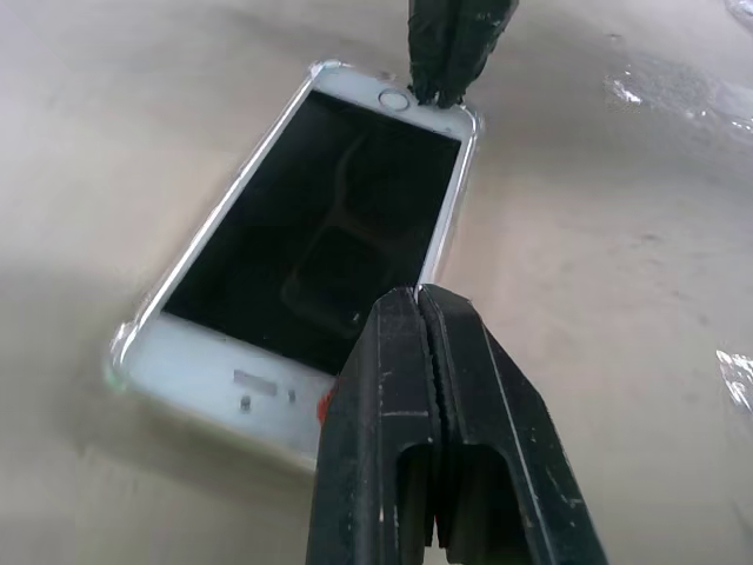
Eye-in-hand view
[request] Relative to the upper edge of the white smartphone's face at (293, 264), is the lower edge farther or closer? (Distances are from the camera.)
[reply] Closer
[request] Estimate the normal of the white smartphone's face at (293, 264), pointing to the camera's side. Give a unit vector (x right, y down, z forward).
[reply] x=0.13, y=-0.54, z=-0.83
